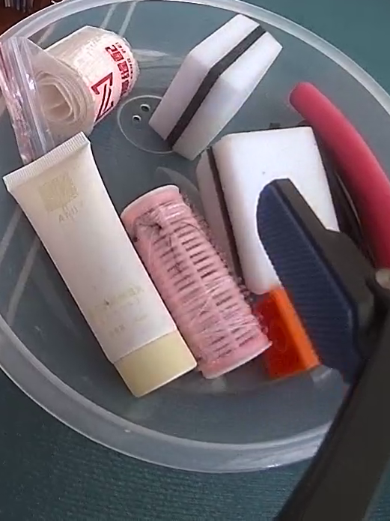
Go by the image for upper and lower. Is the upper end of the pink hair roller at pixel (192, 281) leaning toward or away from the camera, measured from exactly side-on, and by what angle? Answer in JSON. {"direction": "away", "degrees": 7}
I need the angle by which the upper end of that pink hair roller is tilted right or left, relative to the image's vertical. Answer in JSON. {"direction": "left", "degrees": 29}
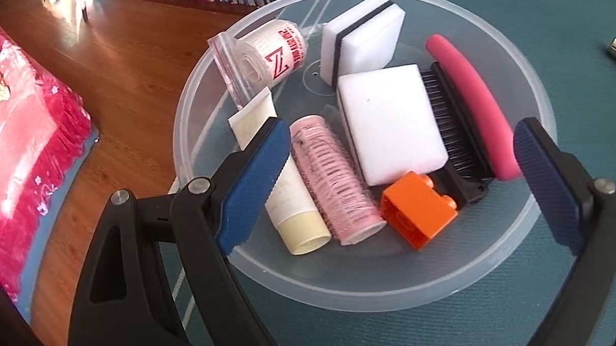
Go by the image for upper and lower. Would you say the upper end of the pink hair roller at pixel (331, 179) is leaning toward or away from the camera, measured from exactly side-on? Away
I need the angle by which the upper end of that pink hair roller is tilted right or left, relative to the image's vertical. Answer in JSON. {"direction": "left", "degrees": 27}
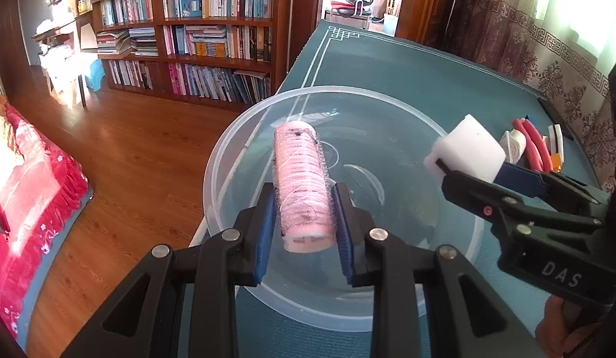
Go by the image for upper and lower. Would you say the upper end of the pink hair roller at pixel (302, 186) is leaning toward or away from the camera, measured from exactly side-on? Away
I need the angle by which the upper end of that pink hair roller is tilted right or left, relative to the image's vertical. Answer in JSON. {"direction": "left", "degrees": 8}
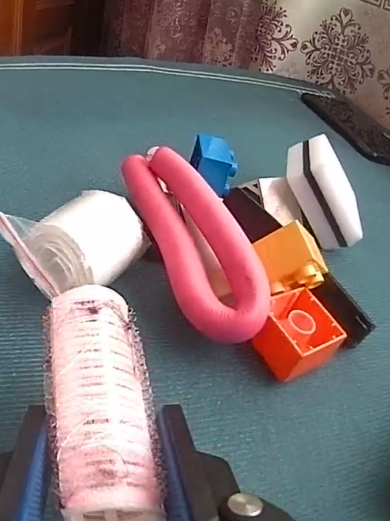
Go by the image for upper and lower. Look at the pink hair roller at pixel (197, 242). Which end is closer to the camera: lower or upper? Lower
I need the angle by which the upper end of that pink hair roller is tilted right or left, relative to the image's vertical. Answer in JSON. {"direction": "left", "degrees": 29}
